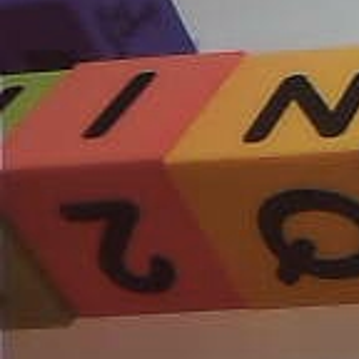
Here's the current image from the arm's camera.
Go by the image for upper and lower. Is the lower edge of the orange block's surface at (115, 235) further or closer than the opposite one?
further
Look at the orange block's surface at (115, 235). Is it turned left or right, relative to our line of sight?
left
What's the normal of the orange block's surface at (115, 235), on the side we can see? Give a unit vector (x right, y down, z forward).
(-0.41, 0.60, -0.68)
